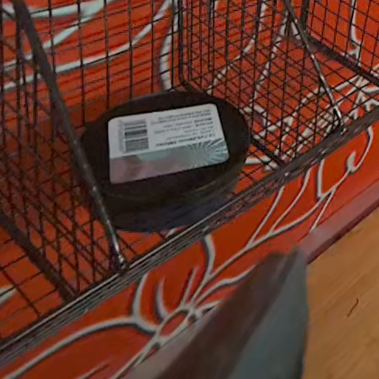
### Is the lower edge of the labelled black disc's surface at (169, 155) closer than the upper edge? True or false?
true

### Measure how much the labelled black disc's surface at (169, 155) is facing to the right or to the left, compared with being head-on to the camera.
5° to the left

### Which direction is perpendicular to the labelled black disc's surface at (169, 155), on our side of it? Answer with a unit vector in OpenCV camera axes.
x=-0.05, y=-0.70, z=-0.71

